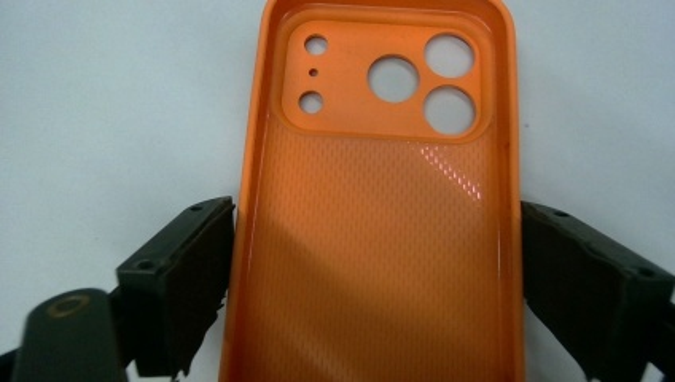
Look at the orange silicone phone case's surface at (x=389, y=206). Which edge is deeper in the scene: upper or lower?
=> The upper edge
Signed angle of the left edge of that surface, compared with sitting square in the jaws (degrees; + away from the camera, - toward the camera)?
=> 2
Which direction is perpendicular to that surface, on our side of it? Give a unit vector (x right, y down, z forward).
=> [-0.02, -0.18, -0.98]
